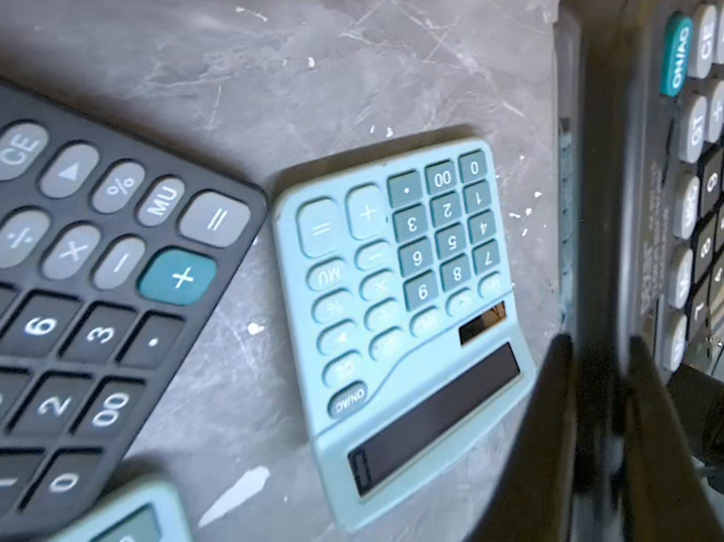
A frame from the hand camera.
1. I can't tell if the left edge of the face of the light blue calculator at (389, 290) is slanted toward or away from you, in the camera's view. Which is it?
toward
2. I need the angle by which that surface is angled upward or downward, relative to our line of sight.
down by 13°
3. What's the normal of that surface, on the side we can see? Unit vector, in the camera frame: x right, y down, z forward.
x=0.43, y=0.17, z=-0.89
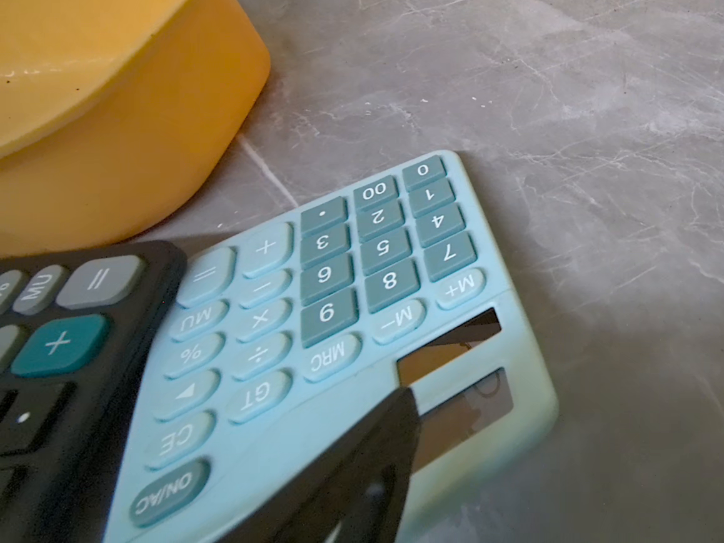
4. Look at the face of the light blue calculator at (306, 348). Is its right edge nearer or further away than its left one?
nearer
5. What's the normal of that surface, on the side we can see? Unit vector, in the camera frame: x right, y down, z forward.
x=-0.43, y=-0.54, z=-0.72
